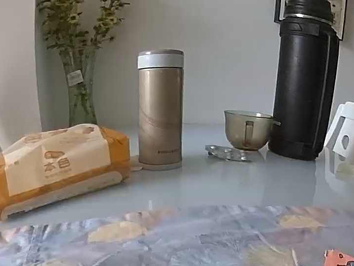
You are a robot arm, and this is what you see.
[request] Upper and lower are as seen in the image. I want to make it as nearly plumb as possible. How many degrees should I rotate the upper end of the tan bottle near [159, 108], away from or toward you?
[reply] turn it 2 degrees toward me
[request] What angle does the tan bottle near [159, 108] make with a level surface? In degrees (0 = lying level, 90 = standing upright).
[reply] 88 degrees
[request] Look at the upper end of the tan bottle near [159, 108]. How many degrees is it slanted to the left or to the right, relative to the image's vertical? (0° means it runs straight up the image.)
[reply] 1 degree right
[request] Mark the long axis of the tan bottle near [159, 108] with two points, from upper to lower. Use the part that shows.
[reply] [161, 49] and [159, 169]
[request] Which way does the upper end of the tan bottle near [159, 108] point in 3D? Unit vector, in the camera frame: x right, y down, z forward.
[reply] x=0.01, y=-0.99, z=-0.13
